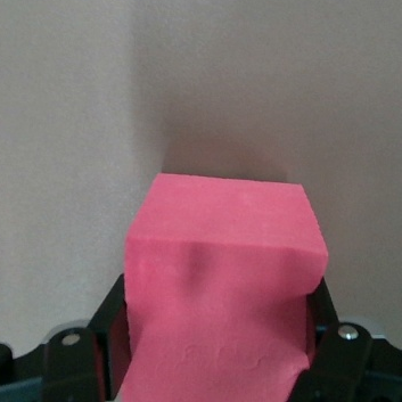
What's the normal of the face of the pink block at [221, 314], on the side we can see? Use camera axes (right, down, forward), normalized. (-0.04, 0.34, -0.94)
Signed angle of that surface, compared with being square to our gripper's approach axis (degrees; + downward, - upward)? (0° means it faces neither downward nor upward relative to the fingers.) 4
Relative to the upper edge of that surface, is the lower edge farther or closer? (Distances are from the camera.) Farther
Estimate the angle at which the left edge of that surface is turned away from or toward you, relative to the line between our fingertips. Toward me by 3 deg
